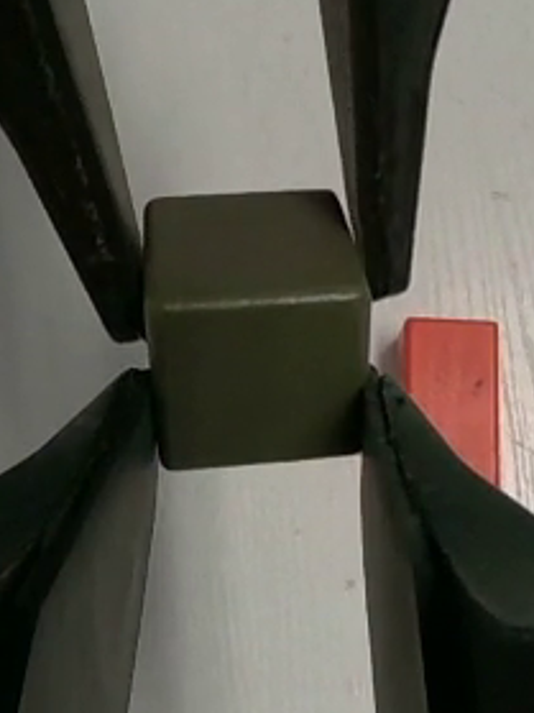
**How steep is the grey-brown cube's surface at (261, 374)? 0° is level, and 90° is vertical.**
47°.

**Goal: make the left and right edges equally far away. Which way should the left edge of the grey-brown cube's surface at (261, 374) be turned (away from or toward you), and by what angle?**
Turn it 7° away from me.

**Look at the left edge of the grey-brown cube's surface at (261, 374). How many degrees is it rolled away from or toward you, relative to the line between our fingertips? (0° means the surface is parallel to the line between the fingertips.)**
8° toward.

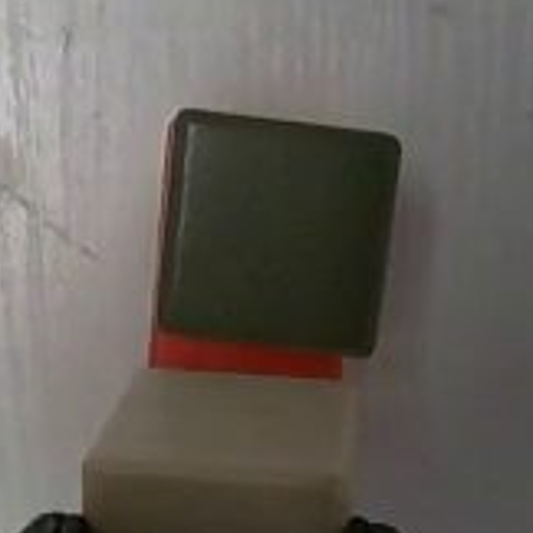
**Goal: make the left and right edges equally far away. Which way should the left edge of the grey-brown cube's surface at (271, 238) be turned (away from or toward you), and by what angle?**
Turn it 2° away from me.

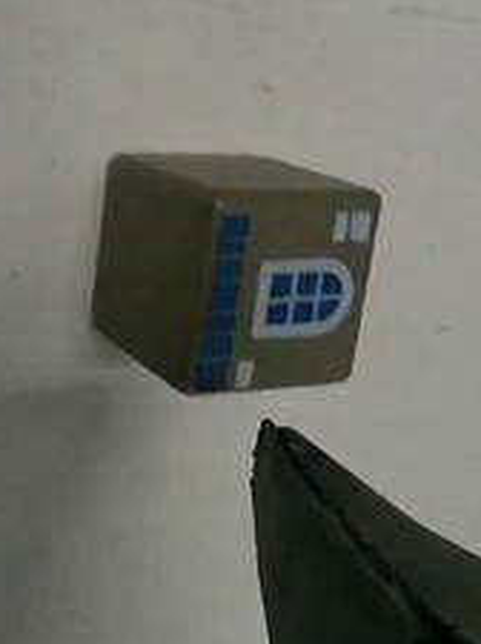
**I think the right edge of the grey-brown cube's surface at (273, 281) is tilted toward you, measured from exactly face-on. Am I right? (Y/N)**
N

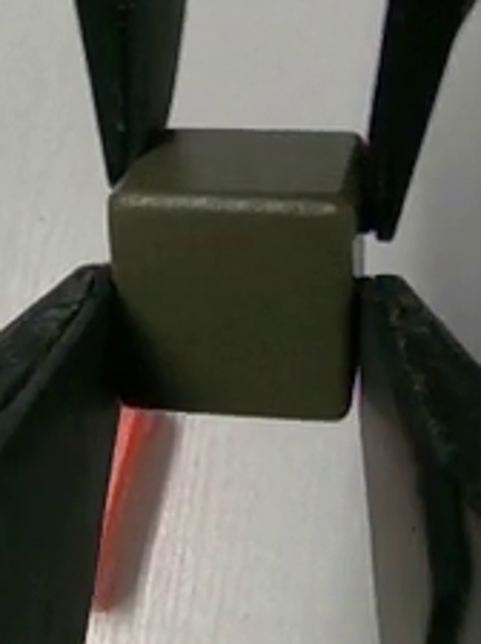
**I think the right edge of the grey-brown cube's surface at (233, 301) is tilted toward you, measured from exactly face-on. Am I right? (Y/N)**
Y

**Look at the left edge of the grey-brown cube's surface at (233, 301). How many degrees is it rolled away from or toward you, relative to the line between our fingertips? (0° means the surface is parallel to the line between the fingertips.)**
7° away.

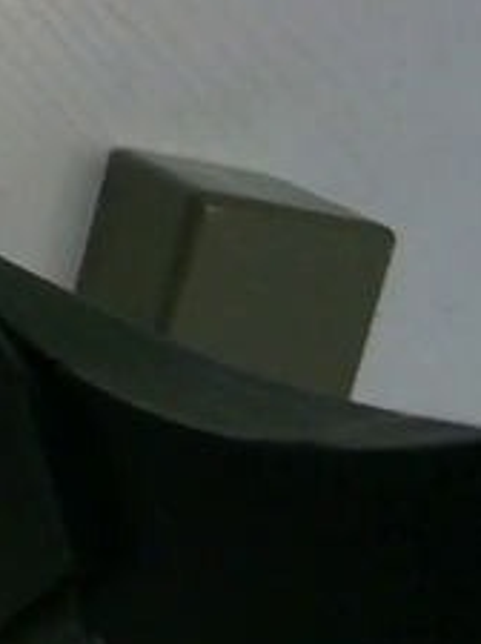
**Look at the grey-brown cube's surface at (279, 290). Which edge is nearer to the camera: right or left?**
Left.

